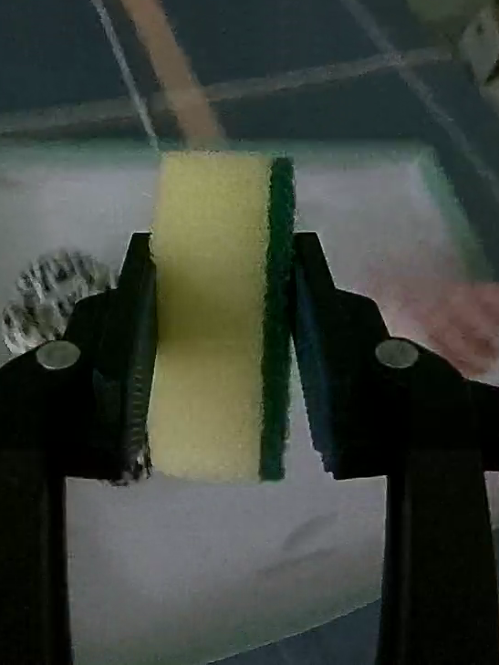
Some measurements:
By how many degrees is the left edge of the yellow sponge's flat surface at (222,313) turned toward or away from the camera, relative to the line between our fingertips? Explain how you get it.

Normal (right, down, forward): [-0.04, 0.05, -1.00]
Line between the fingertips: [1.00, -0.01, 0.07]
Result: 6 deg away

